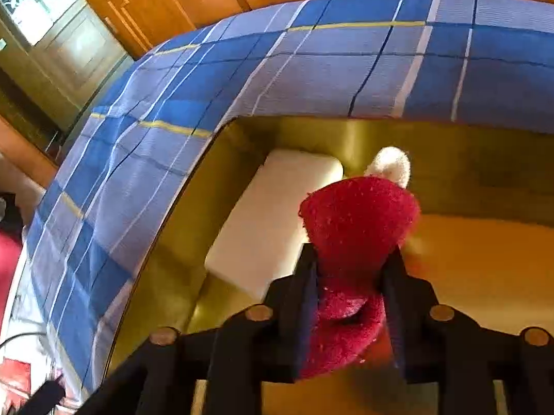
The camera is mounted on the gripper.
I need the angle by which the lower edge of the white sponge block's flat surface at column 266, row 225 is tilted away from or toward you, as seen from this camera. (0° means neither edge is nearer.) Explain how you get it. Normal (right, down, forward): (-0.45, -0.43, -0.78)
Result: toward by 26°
